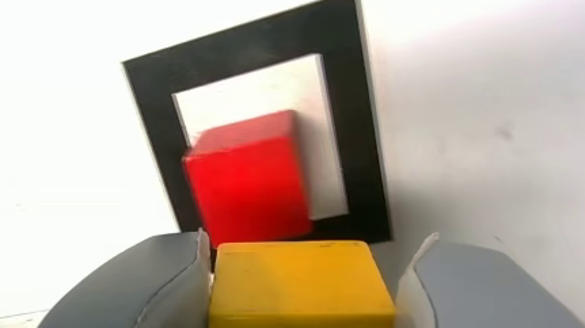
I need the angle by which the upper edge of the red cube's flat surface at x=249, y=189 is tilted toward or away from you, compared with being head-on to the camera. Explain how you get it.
Normal (right, down, forward): [-0.03, 0.28, -0.96]
Result: 19° toward
